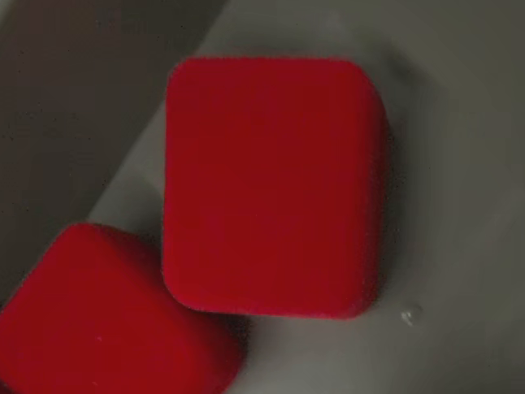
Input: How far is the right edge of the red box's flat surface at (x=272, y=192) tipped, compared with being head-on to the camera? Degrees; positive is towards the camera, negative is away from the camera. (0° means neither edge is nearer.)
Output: 13
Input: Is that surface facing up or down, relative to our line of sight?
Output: up
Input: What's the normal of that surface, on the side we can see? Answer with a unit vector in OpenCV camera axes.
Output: (-0.24, -0.19, -0.95)
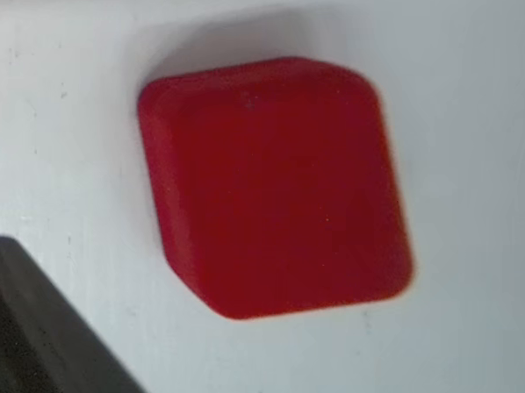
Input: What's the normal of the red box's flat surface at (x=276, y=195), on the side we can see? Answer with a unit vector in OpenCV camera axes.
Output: (0.50, 0.28, -0.82)
